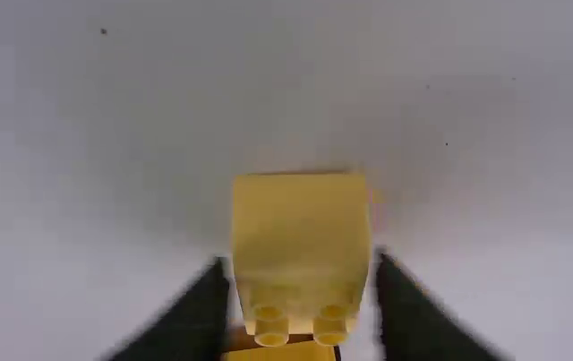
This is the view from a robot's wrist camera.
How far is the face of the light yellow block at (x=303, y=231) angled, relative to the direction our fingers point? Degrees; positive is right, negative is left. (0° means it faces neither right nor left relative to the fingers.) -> 4
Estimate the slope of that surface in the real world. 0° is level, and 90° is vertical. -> 58 deg
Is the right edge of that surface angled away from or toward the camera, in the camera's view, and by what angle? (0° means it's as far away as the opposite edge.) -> away by 4 deg
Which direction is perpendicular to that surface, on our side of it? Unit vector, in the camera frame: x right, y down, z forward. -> x=0.03, y=-0.22, z=-0.98
